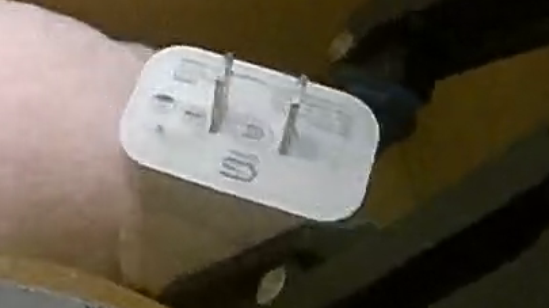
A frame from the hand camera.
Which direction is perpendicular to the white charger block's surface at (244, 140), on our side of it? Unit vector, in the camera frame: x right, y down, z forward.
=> (0.08, -0.45, -0.89)
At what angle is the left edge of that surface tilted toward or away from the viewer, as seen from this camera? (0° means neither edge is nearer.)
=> Toward the viewer by 4 degrees.
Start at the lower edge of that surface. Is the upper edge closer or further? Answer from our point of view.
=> Further.
